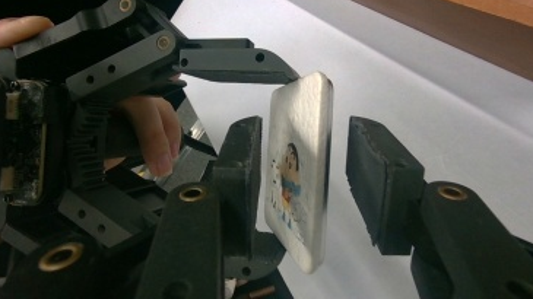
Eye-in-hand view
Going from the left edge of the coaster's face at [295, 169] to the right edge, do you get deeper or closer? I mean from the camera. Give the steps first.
Normal (right, down, forward): [-0.95, -0.04, -0.31]
Result: Closer.

